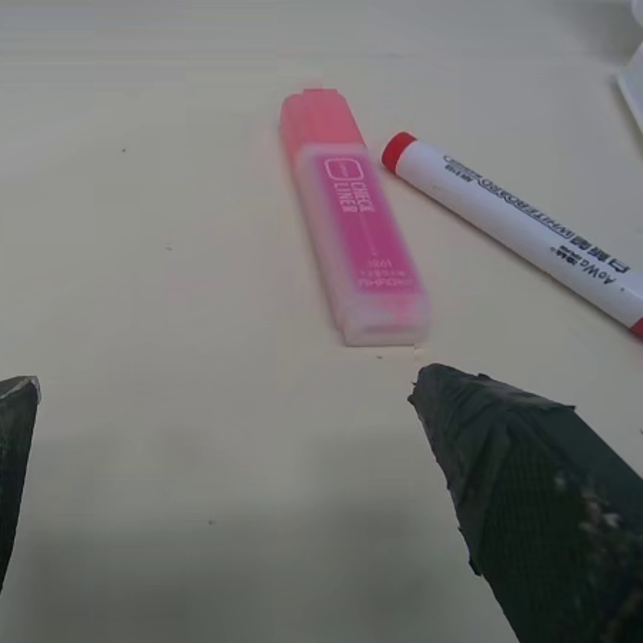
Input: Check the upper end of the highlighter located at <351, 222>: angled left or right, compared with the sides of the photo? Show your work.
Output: Ends: upper <305, 88>; lower <394, 351>
Result: Left
